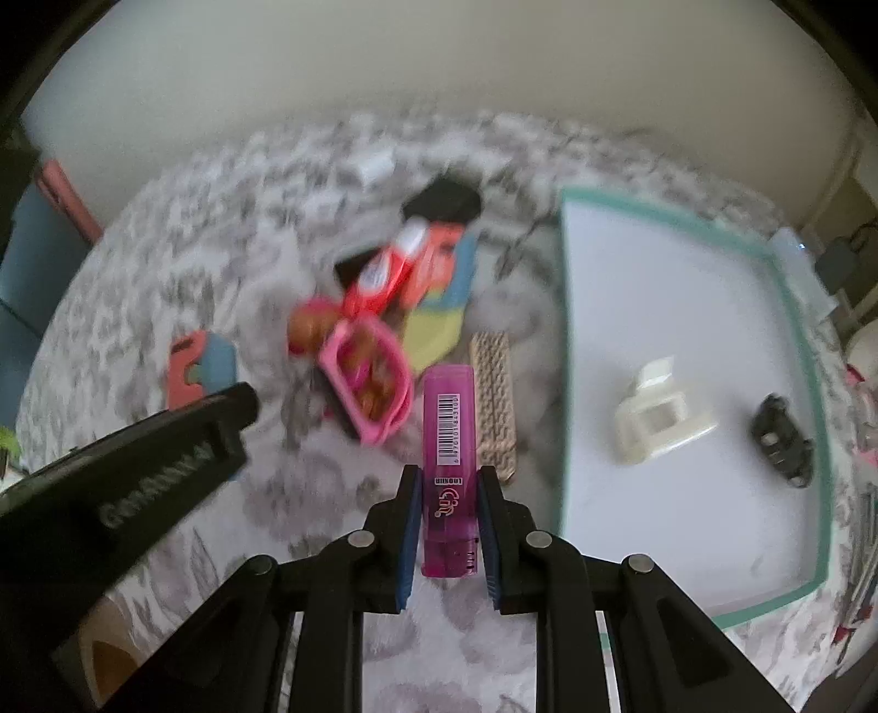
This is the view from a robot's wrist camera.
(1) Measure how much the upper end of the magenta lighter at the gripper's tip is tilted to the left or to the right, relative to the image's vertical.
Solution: 1° to the left
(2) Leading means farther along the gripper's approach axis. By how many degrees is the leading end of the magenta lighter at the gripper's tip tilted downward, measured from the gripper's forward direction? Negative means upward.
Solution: -64
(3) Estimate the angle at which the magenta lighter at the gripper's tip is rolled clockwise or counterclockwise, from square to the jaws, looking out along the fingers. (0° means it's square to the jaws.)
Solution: 1° counterclockwise
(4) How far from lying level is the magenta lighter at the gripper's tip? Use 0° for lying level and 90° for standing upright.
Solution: 11°
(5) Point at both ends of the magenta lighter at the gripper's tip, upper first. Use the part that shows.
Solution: (449, 364) and (451, 577)
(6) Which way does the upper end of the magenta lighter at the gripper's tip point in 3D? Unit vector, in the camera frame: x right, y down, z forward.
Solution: x=0.00, y=-0.96, z=0.29
